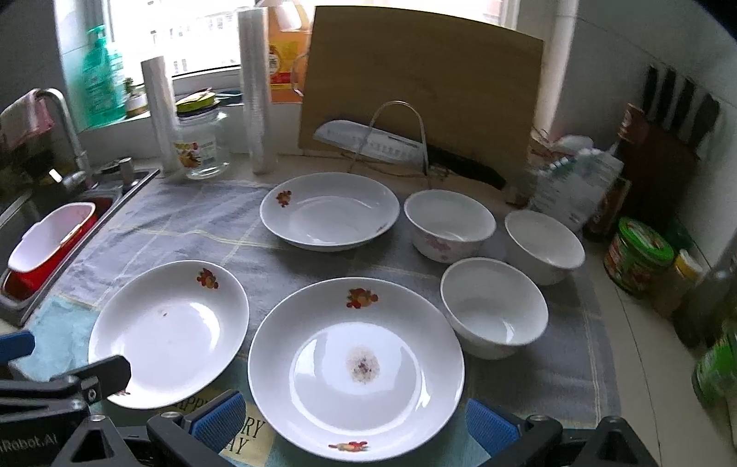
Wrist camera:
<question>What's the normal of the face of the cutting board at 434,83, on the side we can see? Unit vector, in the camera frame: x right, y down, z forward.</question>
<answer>(-0.16, 0.28, -0.95)</answer>
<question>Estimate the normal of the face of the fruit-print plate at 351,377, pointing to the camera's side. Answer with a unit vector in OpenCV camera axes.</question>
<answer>(0.04, -0.81, -0.59)</answer>
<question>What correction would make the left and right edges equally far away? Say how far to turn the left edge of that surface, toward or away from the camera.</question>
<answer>0 deg</answer>
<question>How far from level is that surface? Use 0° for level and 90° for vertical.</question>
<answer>1 deg</answer>
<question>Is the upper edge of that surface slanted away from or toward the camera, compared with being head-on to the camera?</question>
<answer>Away from the camera</answer>
